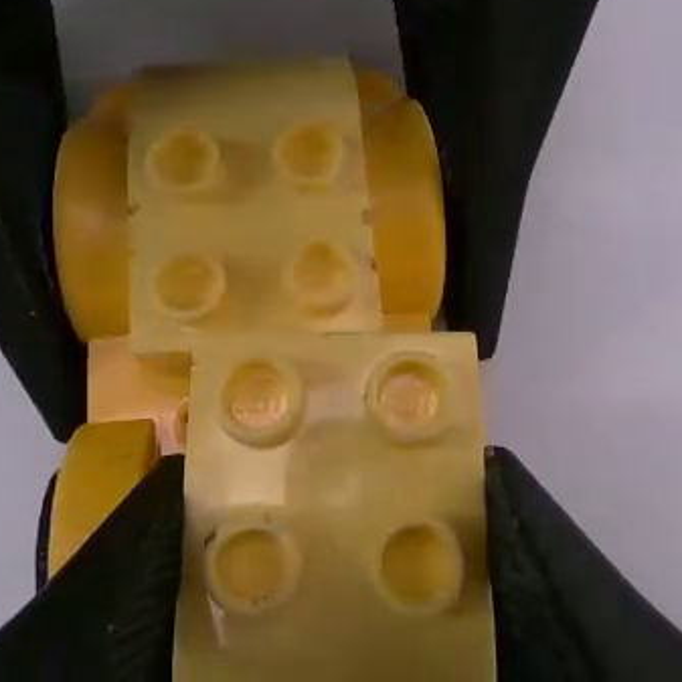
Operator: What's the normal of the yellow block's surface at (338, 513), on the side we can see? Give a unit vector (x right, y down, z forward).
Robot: (0.02, -0.20, -0.98)
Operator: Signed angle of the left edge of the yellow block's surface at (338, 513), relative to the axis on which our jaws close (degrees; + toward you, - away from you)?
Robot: 1
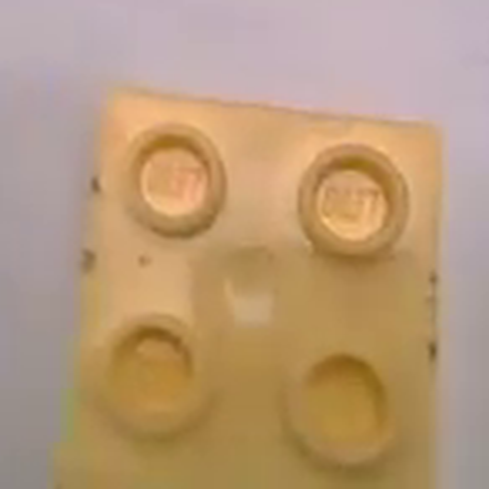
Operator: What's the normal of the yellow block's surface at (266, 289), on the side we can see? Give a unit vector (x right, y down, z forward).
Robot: (-0.02, -0.10, -0.99)
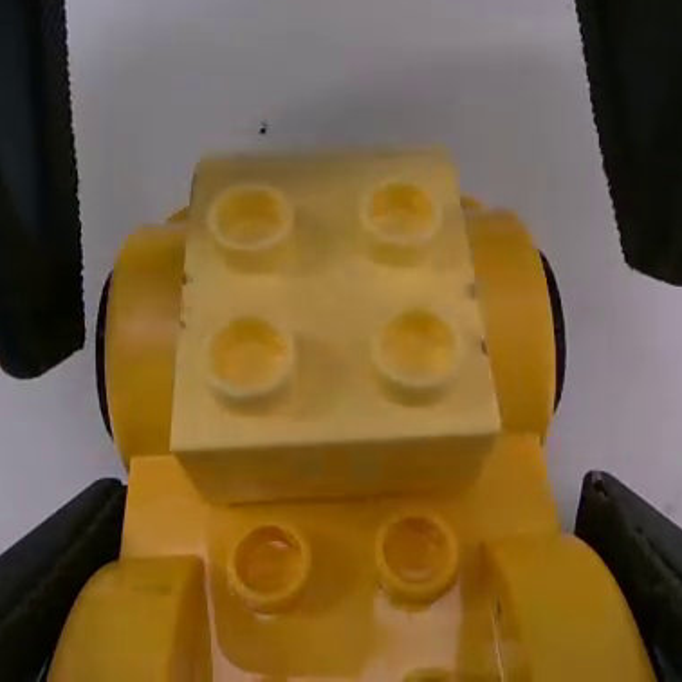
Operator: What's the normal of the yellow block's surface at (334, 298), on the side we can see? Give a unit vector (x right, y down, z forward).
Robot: (-0.01, -0.43, -0.90)
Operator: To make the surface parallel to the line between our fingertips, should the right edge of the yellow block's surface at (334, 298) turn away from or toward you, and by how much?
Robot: turn it toward me by 1 deg
